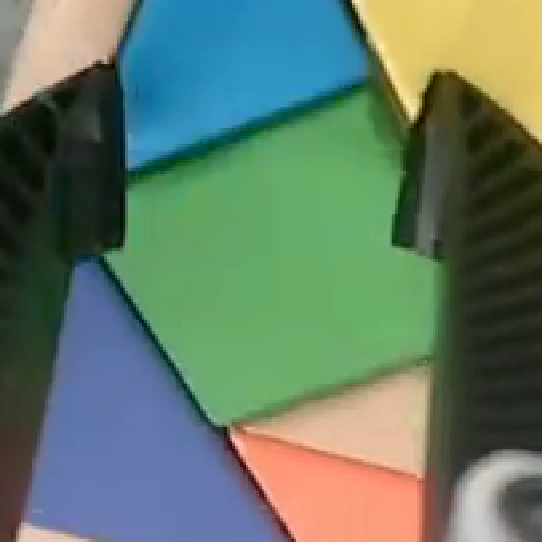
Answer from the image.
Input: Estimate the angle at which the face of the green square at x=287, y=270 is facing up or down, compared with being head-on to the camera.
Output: 41 degrees down.
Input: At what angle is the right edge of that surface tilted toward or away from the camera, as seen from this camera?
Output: 1 degree away.
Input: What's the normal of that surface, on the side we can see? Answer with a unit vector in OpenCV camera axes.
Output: x=0.01, y=0.66, z=-0.75
